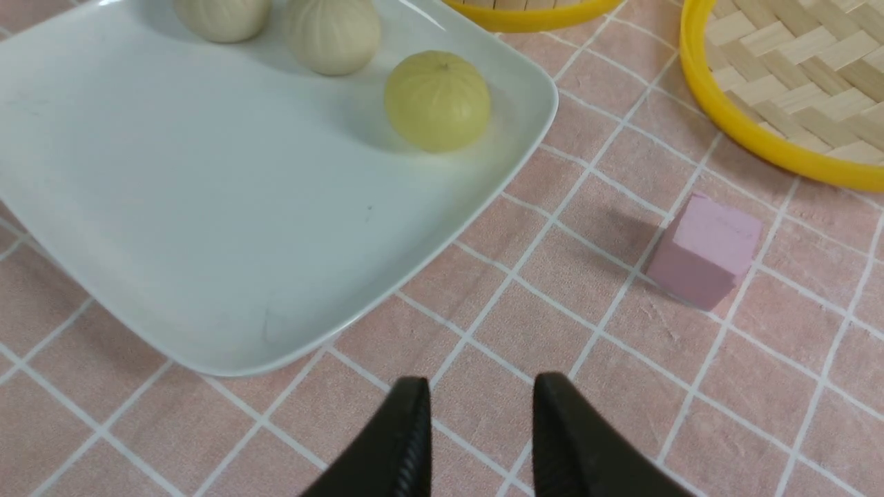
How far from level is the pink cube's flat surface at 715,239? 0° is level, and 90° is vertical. 1°
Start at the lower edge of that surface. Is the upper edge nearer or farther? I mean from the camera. Farther
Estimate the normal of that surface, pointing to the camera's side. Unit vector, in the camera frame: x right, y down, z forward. (0.06, -0.50, -0.87)
